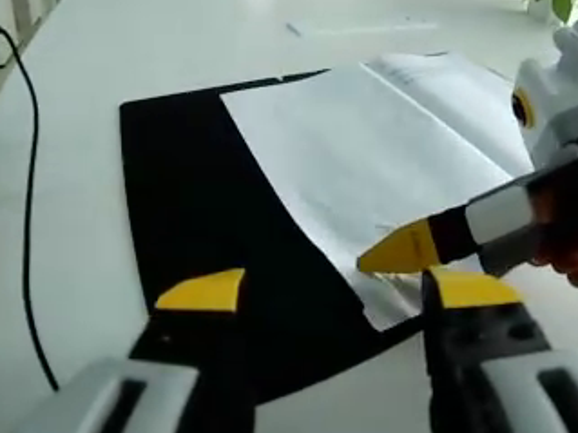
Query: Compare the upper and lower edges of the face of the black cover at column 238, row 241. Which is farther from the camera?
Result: upper
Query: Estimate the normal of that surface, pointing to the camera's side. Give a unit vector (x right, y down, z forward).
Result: (0.02, -0.68, -0.74)
